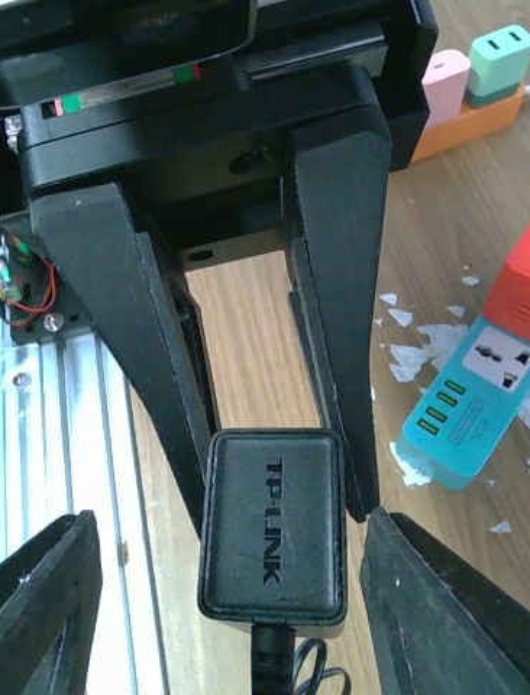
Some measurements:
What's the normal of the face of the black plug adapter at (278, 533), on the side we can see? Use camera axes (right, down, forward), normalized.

(-0.13, -0.48, -0.86)

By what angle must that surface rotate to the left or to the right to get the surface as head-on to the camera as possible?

turn it 6° right

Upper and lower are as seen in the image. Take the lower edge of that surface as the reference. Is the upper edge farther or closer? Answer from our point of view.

farther

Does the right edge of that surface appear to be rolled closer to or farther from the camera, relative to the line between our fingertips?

closer

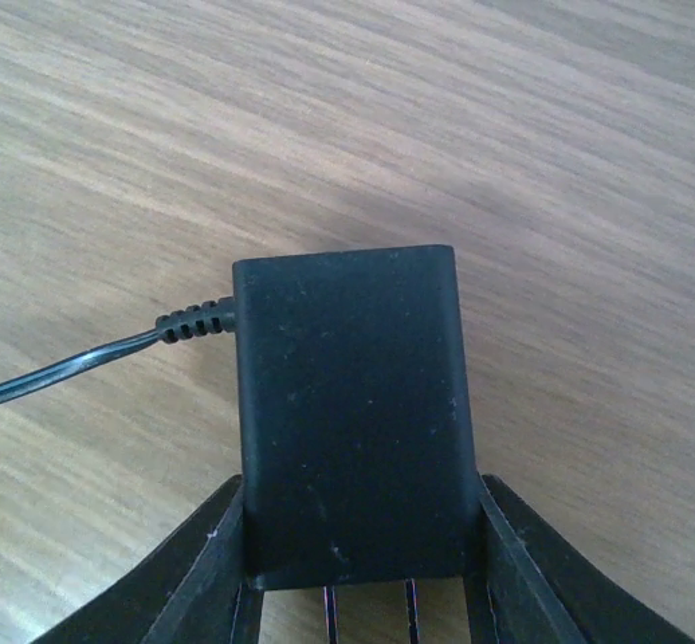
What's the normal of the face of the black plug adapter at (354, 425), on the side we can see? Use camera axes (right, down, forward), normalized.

(-0.03, -0.14, -0.99)

